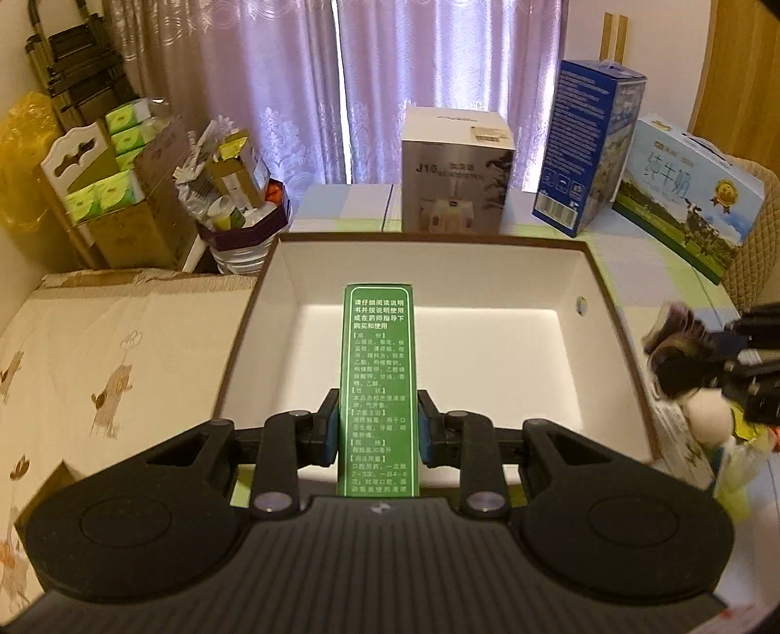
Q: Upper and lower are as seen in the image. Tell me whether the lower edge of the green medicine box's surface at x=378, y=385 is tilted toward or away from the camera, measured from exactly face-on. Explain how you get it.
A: Normal (right, down, forward): [0.02, -0.51, -0.86]
Result: Toward
